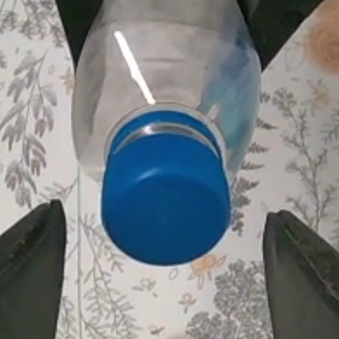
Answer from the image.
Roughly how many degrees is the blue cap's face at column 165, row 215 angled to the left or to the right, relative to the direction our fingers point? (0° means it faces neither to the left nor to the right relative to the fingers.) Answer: To the right by 5°
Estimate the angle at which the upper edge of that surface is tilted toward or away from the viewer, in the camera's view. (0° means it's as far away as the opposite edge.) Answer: Toward the viewer by 34°
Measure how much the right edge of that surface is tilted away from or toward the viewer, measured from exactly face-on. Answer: Away from the viewer by 5°
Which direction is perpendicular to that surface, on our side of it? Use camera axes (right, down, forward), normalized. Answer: x=0.08, y=0.50, z=-0.86
